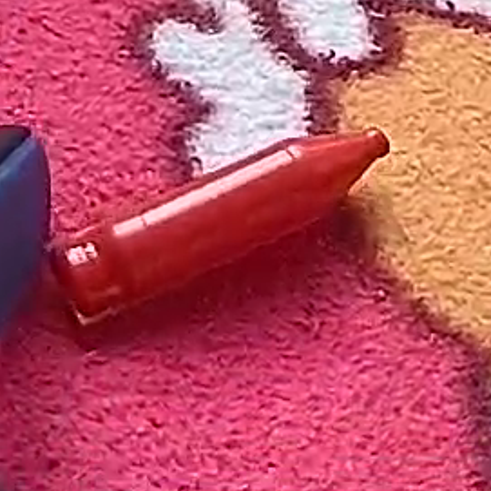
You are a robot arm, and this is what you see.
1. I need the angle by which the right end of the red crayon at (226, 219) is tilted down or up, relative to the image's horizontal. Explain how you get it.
Ends: right (389, 139); left (61, 296)
Result: up by 26 deg
